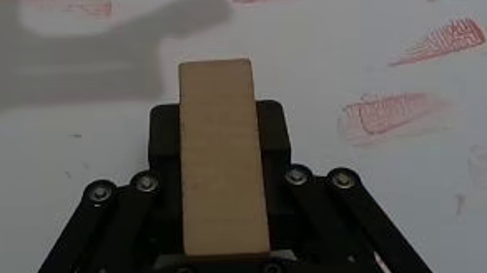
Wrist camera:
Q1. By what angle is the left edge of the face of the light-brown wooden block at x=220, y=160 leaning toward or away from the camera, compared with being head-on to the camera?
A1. 2 degrees away

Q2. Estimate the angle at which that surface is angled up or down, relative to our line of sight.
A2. 37 degrees up

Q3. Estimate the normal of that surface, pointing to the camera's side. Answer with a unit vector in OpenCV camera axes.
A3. x=0.00, y=-0.63, z=-0.78

